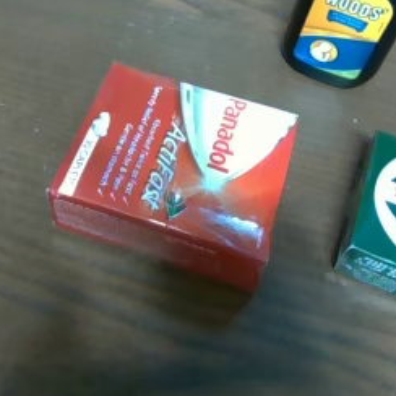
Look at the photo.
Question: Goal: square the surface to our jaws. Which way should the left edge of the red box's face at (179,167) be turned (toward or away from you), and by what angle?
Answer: Turn it 5° away from me

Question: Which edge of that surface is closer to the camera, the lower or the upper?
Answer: Lower

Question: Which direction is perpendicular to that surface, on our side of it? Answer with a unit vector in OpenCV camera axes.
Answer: [0.12, -0.44, -0.89]

